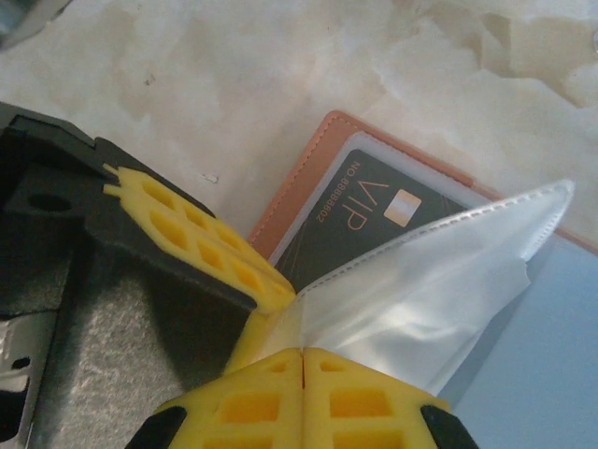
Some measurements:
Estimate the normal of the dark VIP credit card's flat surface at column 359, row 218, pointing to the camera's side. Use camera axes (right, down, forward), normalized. (-0.24, -0.15, -0.96)
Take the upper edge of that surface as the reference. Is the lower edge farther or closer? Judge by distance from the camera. Closer.
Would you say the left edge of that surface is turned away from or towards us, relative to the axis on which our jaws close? Away from us.
